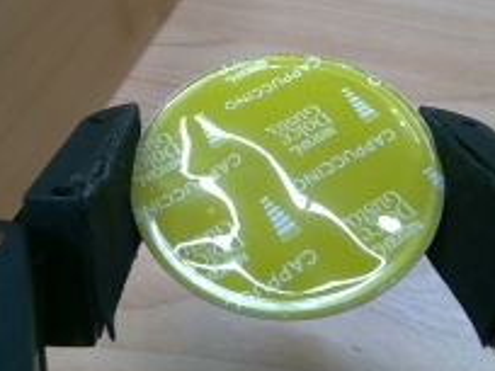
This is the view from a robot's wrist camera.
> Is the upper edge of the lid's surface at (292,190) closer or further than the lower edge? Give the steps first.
Normal (right, down, forward): (-0.10, -0.49, -0.86)
Result: further
